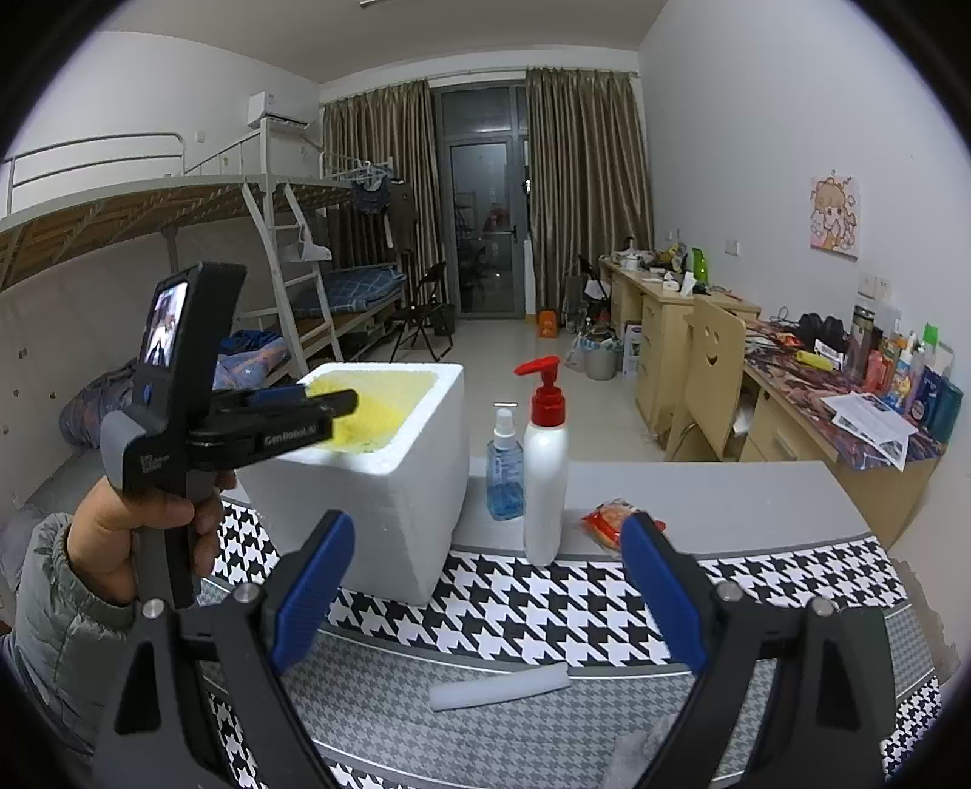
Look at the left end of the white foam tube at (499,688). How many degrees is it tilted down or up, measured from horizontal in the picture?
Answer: down by 10 degrees
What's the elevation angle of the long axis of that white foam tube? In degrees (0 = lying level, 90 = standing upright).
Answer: 2 degrees
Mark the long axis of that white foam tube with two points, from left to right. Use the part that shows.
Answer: (428,698) and (569,672)
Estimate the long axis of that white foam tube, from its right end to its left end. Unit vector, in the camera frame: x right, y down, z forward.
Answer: (-0.98, 0.15, -0.11)
